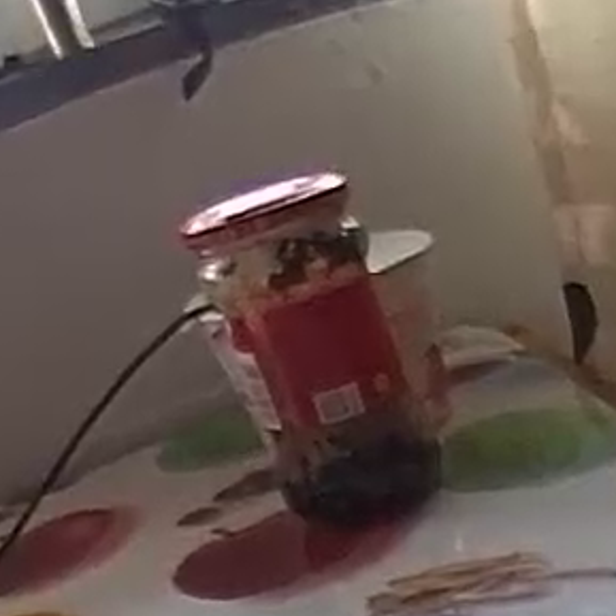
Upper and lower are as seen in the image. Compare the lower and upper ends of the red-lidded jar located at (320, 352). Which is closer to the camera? the upper end
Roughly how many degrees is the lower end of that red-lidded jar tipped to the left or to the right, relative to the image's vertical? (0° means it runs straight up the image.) 19° to the right
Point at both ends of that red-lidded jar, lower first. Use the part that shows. (375, 520) and (262, 185)
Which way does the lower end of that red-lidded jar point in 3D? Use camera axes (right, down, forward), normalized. (0.30, 0.93, 0.20)
